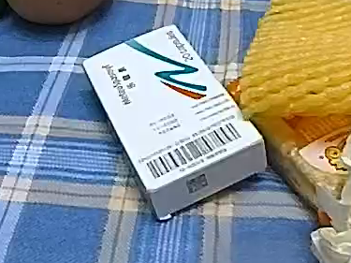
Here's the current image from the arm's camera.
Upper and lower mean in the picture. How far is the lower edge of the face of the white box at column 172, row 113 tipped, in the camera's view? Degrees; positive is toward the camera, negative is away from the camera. 44
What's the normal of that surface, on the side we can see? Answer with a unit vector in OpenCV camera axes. [-0.19, -0.66, -0.73]
